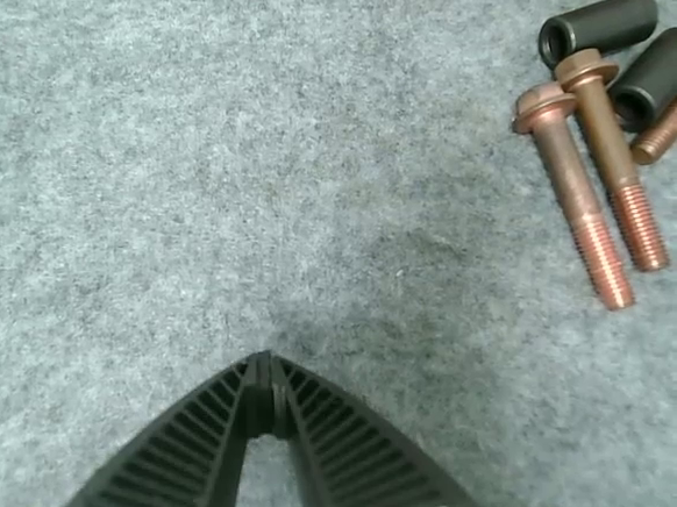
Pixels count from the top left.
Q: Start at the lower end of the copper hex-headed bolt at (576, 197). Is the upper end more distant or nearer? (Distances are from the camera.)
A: More distant
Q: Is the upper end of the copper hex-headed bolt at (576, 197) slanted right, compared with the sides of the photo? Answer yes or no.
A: No
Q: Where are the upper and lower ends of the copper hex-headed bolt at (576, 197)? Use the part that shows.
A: (532, 88) and (621, 308)
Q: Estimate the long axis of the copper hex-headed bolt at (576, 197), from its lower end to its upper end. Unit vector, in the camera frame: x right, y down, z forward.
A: x=-0.27, y=-0.93, z=0.25
